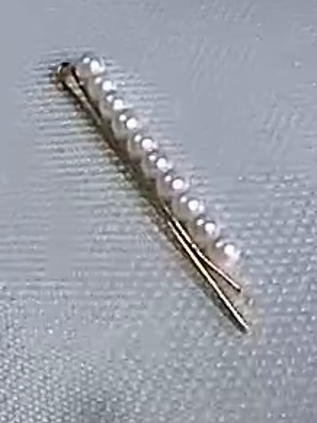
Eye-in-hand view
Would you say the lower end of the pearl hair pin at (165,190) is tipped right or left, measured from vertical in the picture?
right
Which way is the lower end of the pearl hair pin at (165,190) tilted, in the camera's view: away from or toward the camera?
toward the camera
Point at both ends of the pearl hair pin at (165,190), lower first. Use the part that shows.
(262,322) and (72,54)
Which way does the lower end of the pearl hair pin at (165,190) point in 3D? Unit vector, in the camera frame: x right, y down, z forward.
x=0.49, y=0.72, z=-0.49
